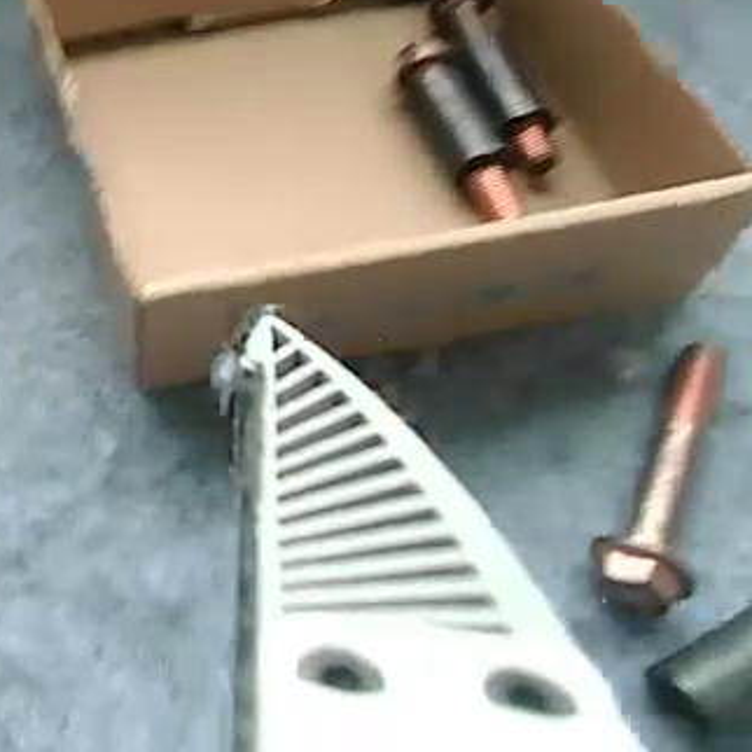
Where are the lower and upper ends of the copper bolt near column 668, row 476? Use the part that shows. column 631, row 610 and column 705, row 344
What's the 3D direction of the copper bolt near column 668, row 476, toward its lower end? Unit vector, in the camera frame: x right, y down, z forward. x=-0.36, y=0.71, z=-0.60
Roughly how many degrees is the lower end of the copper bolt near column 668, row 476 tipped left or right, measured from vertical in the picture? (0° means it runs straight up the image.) Left by 16 degrees.
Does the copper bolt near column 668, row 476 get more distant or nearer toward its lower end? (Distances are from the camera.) Nearer.
